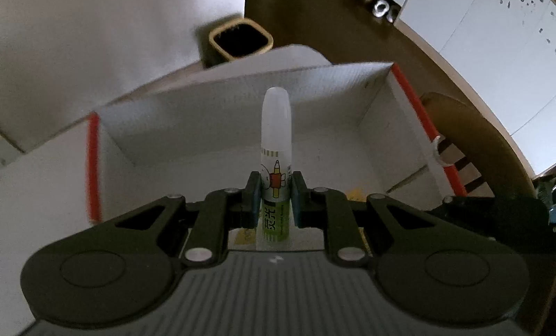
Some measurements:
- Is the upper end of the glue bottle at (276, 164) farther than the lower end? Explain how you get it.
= Ends: upper (276, 86); lower (275, 242)
Axis, lower to upper (right, down, forward): x=0.01, y=-0.95, z=-0.32
Result: No
